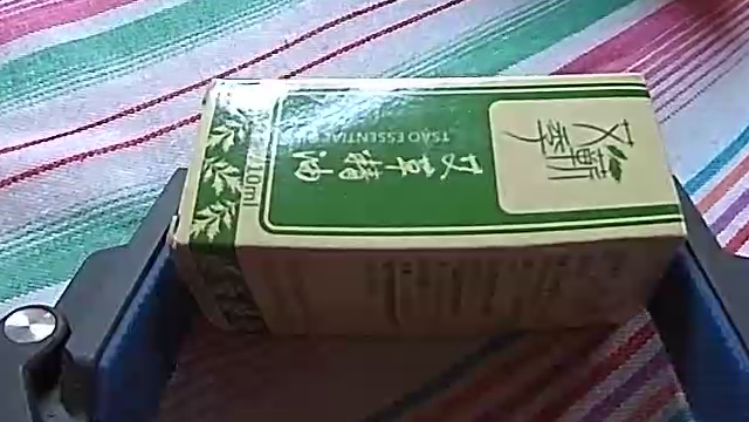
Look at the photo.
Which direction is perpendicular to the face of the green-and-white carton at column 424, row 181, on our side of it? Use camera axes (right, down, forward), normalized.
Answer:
[-0.04, -0.52, -0.85]
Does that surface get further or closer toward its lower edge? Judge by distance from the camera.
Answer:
Closer.
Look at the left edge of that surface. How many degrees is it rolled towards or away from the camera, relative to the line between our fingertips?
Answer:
0°.
